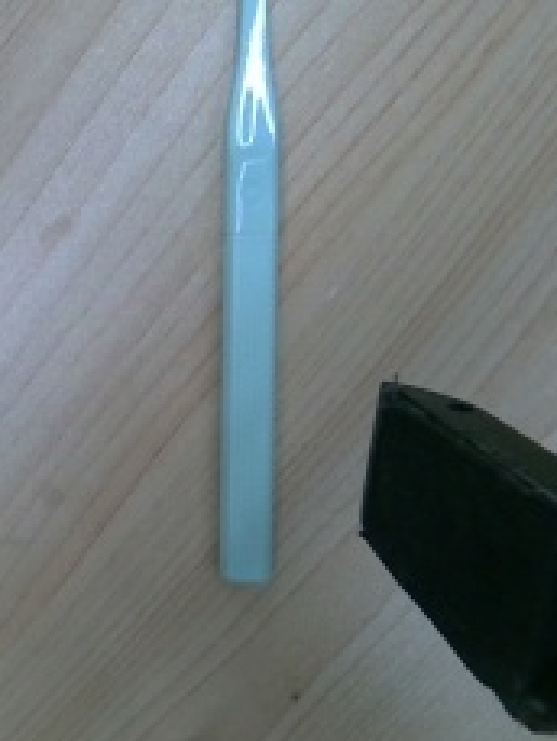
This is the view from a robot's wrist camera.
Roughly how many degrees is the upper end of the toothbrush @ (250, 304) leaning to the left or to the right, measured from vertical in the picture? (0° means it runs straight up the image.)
1° right
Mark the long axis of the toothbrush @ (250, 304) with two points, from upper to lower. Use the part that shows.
(253, 0) and (245, 582)
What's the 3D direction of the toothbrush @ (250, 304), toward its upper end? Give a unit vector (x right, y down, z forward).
(0.01, -1.00, -0.05)
